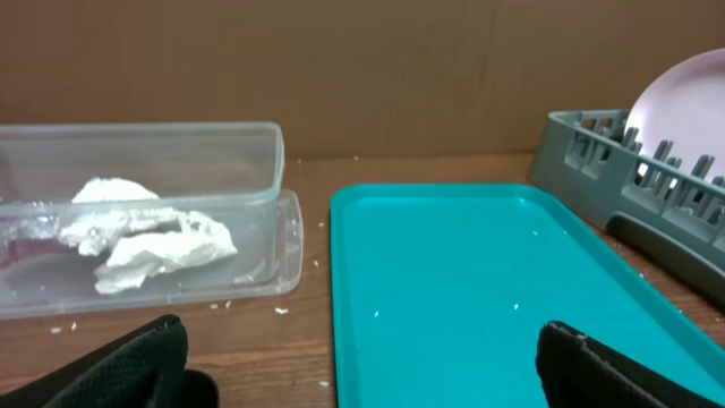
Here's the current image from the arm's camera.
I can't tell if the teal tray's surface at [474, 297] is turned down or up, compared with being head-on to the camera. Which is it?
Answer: Up
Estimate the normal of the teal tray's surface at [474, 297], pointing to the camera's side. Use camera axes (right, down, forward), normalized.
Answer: (0.05, -0.86, -0.50)
